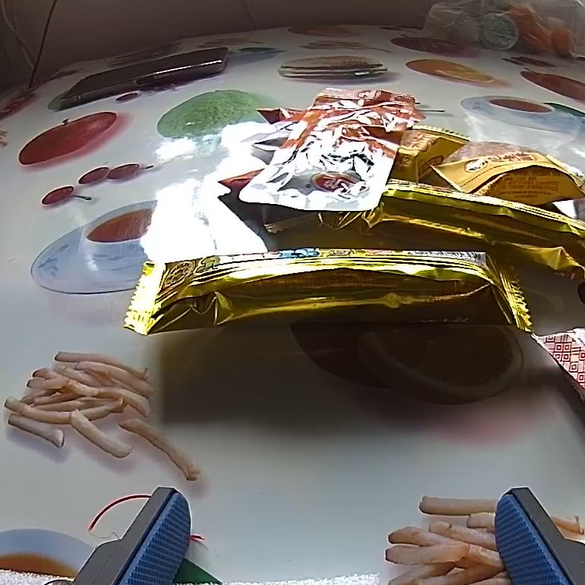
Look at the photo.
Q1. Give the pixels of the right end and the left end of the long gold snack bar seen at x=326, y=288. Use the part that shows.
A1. x=530, y=288 and x=123, y=298

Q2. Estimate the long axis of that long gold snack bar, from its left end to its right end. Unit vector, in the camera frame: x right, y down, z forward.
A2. x=1.00, y=-0.03, z=-0.04

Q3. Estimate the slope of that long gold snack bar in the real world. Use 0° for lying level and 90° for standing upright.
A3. 1 degree

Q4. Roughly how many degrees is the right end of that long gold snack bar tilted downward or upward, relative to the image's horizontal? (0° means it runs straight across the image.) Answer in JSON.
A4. {"direction": "up", "degrees": 1}

